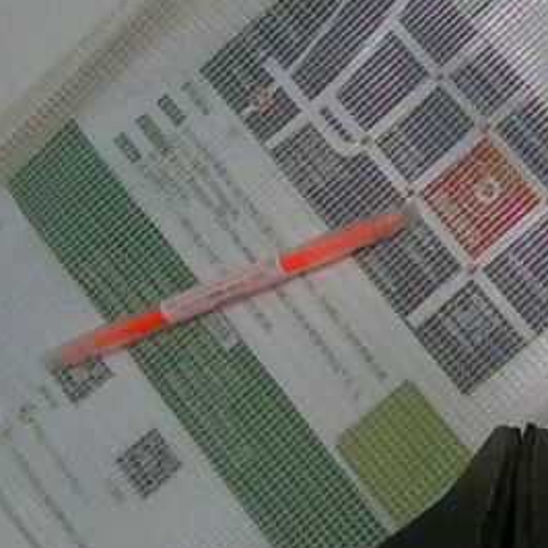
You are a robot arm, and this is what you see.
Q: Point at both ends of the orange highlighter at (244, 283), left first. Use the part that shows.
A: (46, 364) and (418, 211)
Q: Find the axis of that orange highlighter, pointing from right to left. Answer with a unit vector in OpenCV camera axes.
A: (-0.87, 0.38, 0.32)
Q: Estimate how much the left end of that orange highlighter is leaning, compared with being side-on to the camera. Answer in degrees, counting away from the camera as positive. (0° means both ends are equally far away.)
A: 21
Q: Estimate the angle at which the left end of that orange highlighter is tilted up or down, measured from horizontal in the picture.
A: Down by 22°
